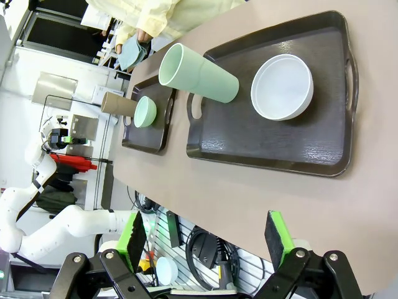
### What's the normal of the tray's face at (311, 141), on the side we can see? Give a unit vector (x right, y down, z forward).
[-0.78, -0.16, -0.61]

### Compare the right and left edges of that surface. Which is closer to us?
Right.

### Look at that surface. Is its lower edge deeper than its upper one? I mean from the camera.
No.

